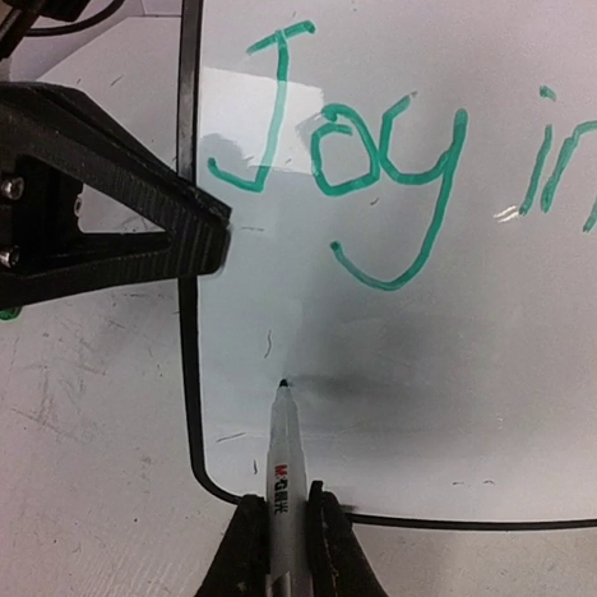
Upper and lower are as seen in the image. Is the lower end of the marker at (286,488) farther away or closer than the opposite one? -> closer
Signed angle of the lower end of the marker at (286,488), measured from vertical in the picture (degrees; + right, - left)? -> 2
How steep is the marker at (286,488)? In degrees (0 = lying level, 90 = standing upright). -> 39°
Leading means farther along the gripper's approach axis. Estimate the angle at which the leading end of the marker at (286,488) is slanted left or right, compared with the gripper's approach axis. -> left by 1°
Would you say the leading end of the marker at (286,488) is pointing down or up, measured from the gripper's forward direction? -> down
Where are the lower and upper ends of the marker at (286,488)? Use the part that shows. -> (289,596) and (283,380)
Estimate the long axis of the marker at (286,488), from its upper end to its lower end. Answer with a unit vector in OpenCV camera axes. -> (0.05, 0.31, -0.95)
